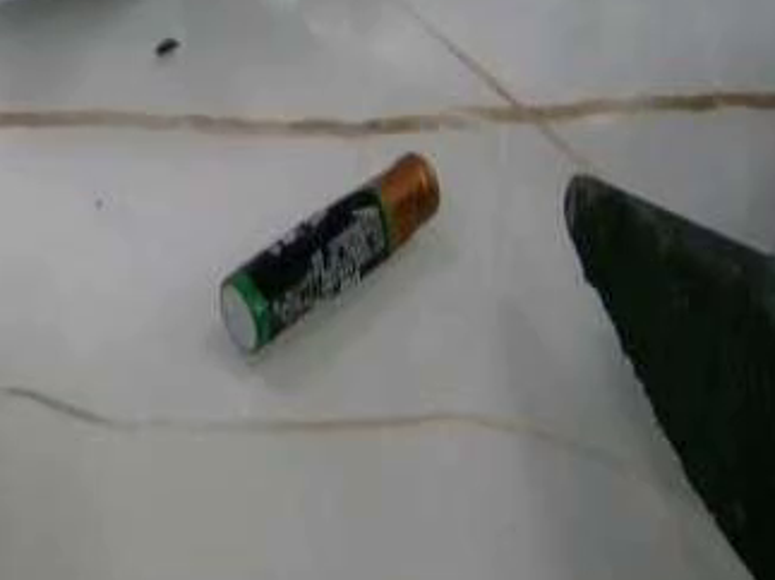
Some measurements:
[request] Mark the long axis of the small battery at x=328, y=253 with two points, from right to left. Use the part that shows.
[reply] x=436, y=176 and x=224, y=326
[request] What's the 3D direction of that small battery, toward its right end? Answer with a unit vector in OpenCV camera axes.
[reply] (0.67, -0.41, 0.63)
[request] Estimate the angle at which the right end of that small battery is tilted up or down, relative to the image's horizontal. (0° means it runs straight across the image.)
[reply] up by 35 deg
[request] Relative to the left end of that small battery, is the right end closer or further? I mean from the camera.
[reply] further
